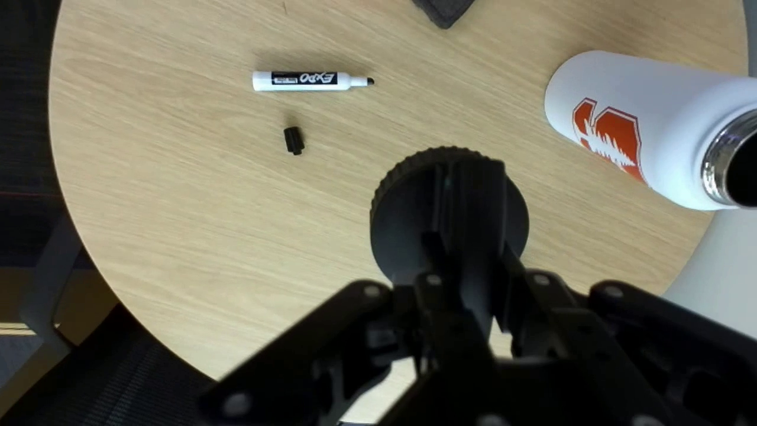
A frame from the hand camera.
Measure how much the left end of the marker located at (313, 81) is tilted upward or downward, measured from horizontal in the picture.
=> 0°.
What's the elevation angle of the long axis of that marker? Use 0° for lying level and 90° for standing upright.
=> 3°.
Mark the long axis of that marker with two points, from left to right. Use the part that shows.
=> (252, 81) and (373, 81)
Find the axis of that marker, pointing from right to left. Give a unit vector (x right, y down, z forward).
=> [-0.99, 0.03, -0.10]
